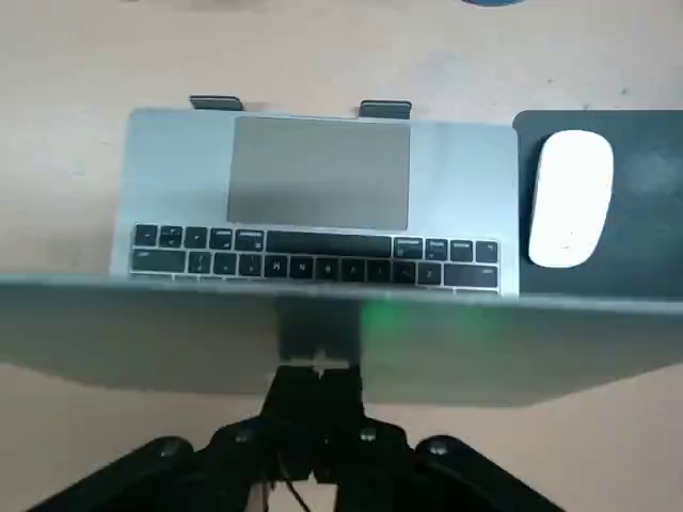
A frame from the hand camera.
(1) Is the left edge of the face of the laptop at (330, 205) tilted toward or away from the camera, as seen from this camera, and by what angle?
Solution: 2 deg away
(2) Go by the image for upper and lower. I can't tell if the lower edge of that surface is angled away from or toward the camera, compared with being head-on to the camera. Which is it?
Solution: toward
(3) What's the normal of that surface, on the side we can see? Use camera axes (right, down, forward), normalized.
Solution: (-0.01, -0.12, -0.99)
